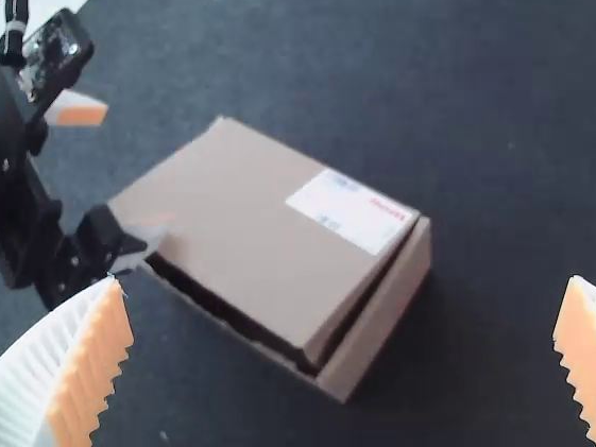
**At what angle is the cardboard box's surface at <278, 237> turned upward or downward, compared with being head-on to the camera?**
up by 36°

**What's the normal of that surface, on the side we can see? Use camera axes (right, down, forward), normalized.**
x=-0.08, y=-0.61, z=-0.79

